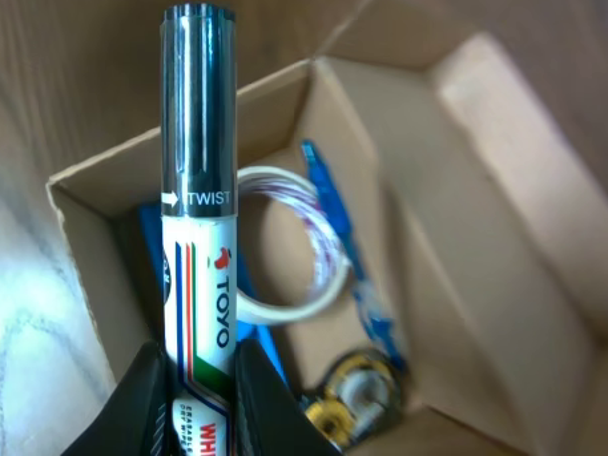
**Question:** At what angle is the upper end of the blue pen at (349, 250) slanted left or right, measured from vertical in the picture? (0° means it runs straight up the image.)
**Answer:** Left by 20 degrees

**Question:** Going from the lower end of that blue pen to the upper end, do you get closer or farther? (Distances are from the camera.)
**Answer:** Closer

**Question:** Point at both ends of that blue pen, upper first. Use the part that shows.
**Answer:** (308, 139) and (394, 372)

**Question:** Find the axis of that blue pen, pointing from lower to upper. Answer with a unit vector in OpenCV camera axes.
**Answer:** (-0.34, -0.92, -0.18)

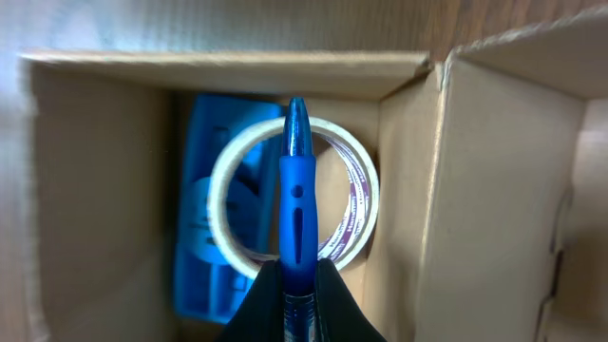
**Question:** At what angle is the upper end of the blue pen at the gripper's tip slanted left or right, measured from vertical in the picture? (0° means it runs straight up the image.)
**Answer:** Left by 1 degree

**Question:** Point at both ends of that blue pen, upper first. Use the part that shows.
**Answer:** (296, 98) and (299, 340)

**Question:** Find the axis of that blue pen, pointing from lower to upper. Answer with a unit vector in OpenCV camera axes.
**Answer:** (-0.01, -1.00, 0.06)

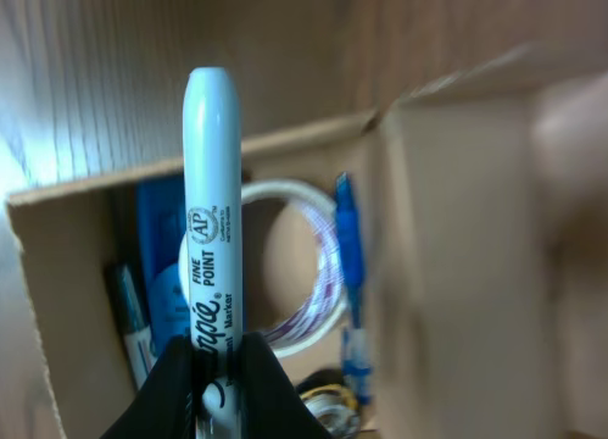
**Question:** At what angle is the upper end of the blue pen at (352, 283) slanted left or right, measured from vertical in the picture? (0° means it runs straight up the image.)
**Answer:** Left by 3 degrees

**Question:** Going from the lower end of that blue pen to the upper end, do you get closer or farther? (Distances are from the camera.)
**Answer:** Closer

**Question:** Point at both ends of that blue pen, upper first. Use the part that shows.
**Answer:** (346, 173) and (359, 404)

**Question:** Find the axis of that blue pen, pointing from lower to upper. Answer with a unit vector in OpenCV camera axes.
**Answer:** (-0.10, -0.88, -0.46)

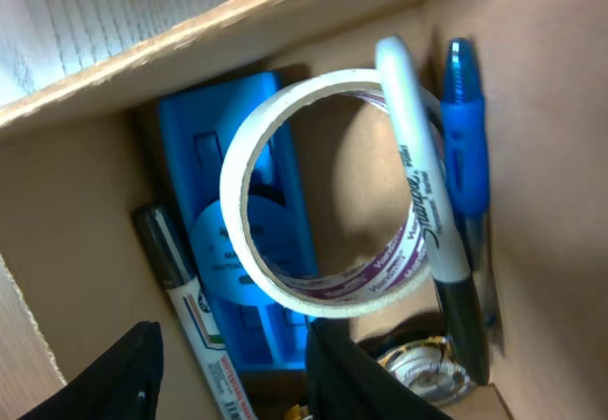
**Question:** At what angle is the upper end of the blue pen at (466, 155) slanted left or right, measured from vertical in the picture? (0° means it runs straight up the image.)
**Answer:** Left by 4 degrees

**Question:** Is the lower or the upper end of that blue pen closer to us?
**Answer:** Upper

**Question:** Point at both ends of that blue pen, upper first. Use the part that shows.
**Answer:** (457, 38) and (473, 268)

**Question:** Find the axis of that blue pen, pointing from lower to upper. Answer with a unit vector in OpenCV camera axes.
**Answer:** (-0.25, -0.81, -0.52)

